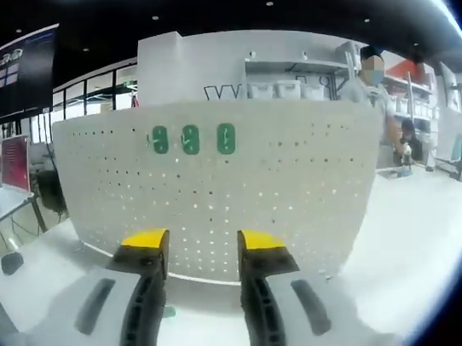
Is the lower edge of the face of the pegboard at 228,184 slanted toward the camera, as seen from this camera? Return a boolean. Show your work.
Normal (right, down, forward): (-0.07, 0.31, -0.95)
Result: false

